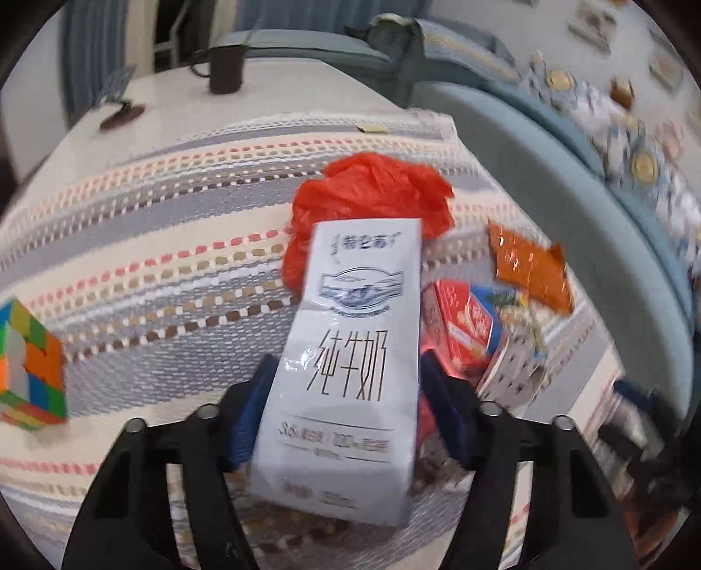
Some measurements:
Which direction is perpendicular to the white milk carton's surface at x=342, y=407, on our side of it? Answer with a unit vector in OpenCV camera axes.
x=-0.08, y=-0.67, z=-0.73
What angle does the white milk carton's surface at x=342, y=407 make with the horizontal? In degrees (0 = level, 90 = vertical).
19°
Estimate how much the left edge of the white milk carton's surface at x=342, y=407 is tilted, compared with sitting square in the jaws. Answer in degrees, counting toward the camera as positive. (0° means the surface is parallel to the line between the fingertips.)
-6
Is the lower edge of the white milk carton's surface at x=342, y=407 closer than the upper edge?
yes
